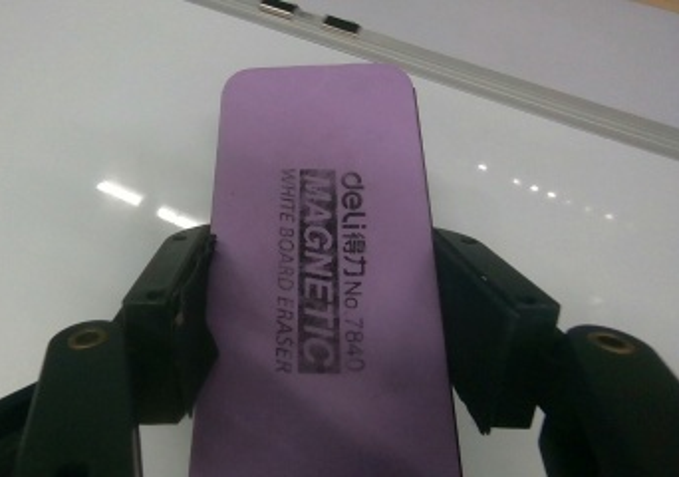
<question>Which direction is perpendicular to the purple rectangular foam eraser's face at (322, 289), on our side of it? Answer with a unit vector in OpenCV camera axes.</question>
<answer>x=0.05, y=-0.32, z=-0.95</answer>
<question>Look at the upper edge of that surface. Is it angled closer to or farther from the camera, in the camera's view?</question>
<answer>Farther from the camera</answer>
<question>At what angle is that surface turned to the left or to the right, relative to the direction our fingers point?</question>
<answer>7° to the left</answer>
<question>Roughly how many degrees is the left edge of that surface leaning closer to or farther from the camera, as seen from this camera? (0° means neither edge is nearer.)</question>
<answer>1° closer to the camera</answer>
